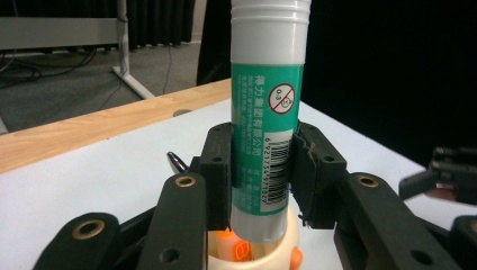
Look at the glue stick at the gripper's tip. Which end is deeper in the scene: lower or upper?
The lower end.

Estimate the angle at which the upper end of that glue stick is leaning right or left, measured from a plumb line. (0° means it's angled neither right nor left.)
Left by 14°.

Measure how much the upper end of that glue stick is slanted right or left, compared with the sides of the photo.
Right by 4°.

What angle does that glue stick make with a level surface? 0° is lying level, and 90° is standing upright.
69°.

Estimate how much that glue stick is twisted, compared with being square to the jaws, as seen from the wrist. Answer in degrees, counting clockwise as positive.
2

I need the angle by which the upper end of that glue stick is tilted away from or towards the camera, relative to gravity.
Away from the camera by 16°.

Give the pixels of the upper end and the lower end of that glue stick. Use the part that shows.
(274, 0) and (255, 242)

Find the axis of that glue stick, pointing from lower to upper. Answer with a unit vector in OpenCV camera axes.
[0.04, -0.96, -0.29]

